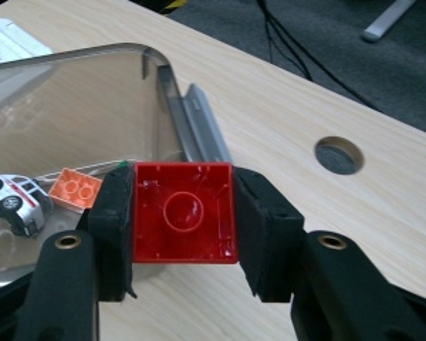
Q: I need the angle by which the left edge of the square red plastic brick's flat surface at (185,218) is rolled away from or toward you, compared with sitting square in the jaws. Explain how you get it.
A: Normal (right, down, forward): x=0.10, y=-0.29, z=-0.95
Line between the fingertips: x=0.98, y=0.01, z=0.19
Result: away from me by 5°
